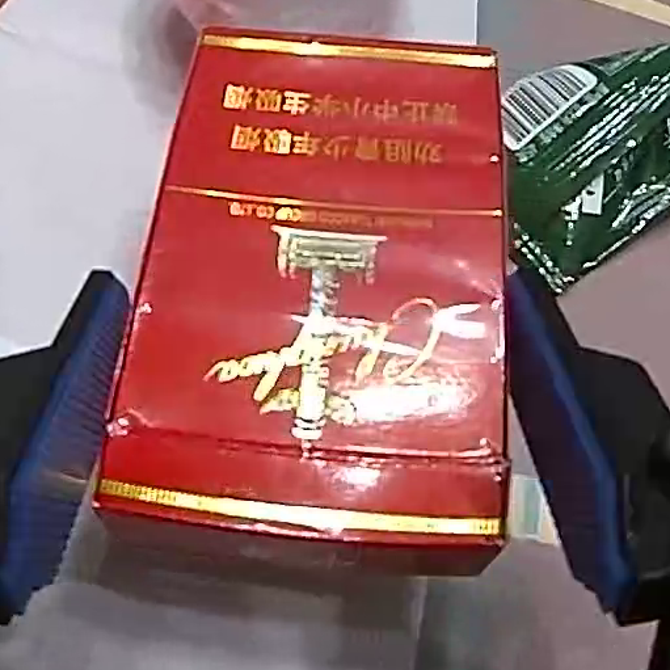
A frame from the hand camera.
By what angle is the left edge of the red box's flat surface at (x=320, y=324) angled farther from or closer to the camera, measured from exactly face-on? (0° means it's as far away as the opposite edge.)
0°

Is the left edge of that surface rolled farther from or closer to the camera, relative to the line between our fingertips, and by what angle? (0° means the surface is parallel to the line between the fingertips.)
2° farther from the camera

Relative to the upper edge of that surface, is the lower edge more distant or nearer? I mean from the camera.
nearer

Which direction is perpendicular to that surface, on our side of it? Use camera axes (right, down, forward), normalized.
x=0.01, y=-0.38, z=-0.93

